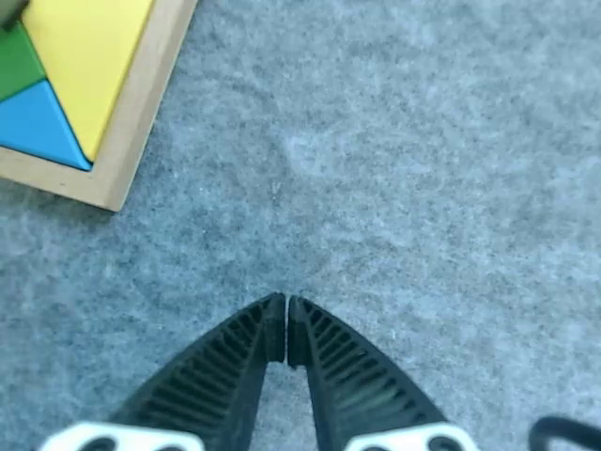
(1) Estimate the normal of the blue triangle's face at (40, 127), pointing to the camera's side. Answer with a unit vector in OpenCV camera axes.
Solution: x=-0.03, y=-0.12, z=-0.99
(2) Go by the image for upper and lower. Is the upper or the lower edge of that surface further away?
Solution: upper
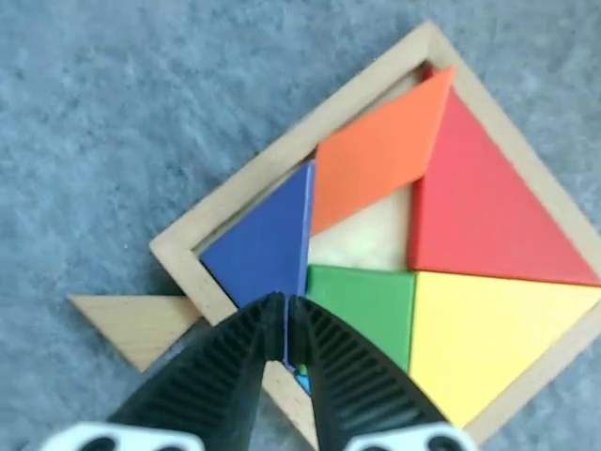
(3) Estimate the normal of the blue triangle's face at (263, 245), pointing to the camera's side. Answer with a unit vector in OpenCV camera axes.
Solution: x=-0.37, y=0.01, z=-0.93
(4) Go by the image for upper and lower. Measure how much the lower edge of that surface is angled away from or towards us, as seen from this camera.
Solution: 4 deg away
